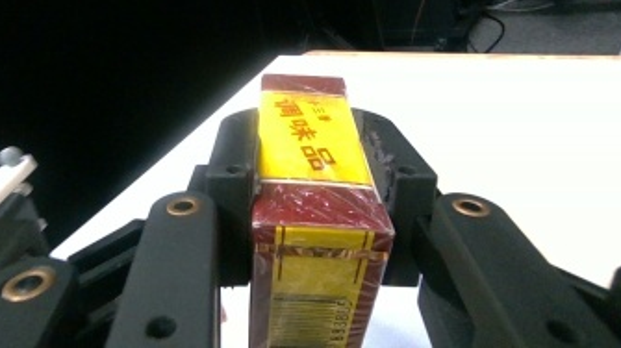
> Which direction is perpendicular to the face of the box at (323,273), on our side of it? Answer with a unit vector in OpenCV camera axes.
x=0.13, y=0.52, z=-0.84
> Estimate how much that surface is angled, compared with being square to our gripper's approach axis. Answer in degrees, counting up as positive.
-7
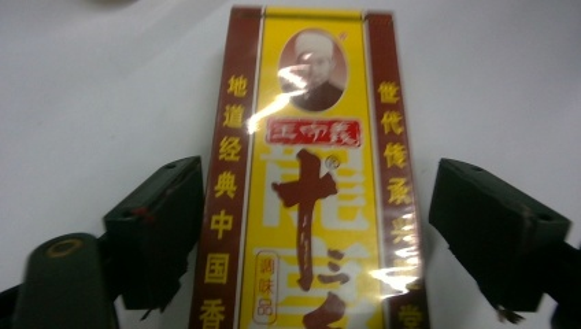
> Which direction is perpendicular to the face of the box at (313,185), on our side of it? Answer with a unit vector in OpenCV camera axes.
x=0.02, y=-0.36, z=-0.93
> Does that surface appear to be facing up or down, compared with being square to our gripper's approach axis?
up
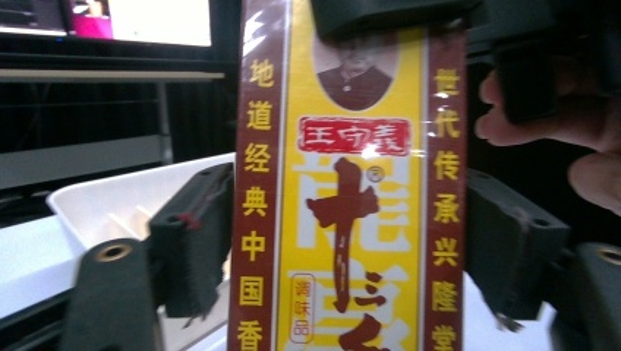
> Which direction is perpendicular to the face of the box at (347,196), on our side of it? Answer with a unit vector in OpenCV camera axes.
x=-0.02, y=-0.06, z=-1.00
